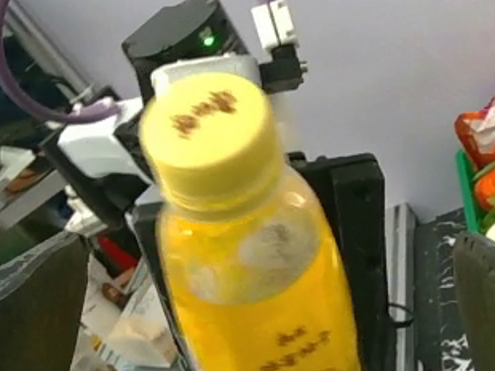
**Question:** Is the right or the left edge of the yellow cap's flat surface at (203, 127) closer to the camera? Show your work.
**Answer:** Normal (right, down, forward): (-0.19, -0.57, -0.80)
Result: the right edge

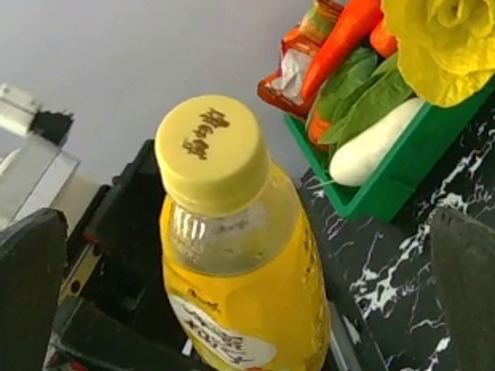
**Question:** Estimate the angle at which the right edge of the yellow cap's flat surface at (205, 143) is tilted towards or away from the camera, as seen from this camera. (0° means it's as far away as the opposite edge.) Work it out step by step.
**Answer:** Normal (right, down, forward): (0.00, -0.33, -0.94)
Result: towards the camera by 4 degrees

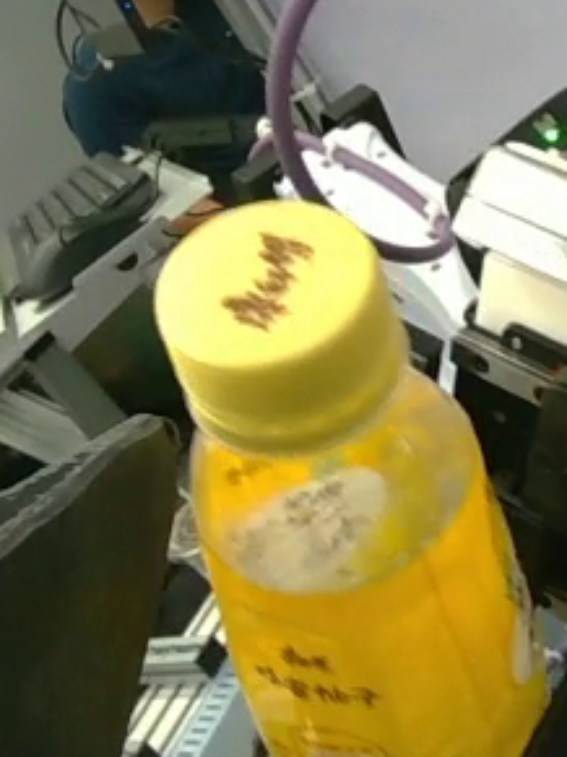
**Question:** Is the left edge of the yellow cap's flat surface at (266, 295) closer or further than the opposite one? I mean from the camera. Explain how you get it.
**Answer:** Normal (right, down, forward): (-0.20, -0.56, -0.81)
Result: further

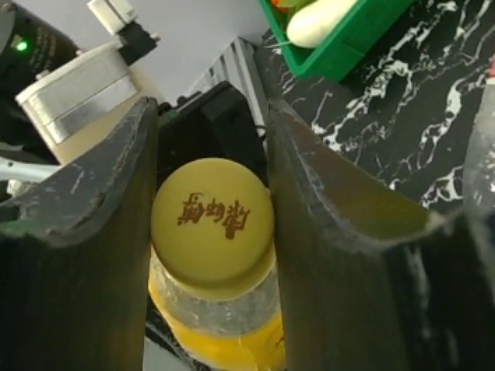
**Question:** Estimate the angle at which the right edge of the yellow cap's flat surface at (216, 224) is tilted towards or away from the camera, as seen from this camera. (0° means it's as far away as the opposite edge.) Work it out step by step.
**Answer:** Normal (right, down, forward): (-0.01, -0.29, -0.96)
Result: towards the camera by 4 degrees

